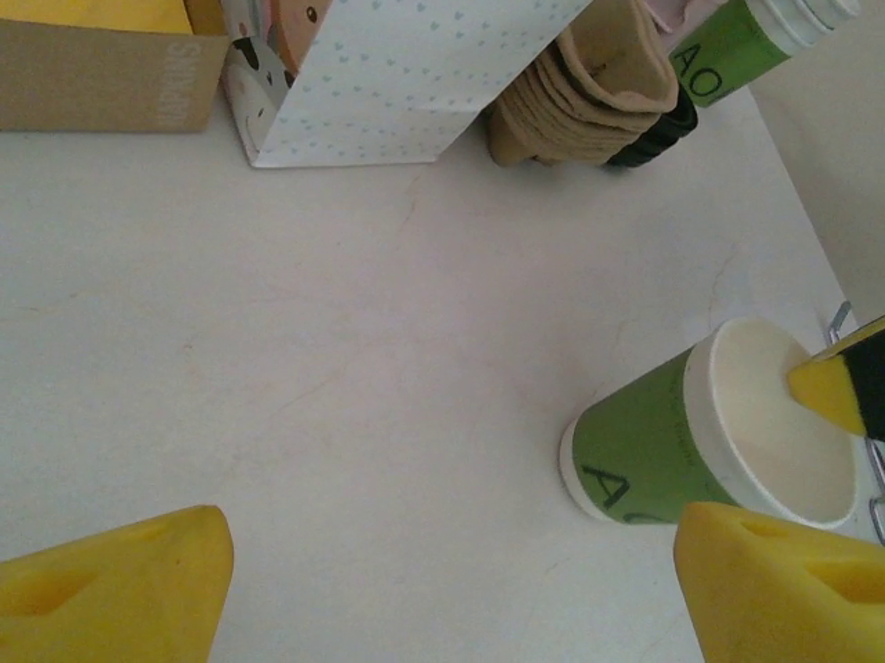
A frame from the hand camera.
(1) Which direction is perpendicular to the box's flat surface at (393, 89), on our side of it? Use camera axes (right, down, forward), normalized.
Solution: [0.33, 0.93, -0.17]
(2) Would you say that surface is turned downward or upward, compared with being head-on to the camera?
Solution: Downward.
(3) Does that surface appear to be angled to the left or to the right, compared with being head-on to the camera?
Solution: To the right.
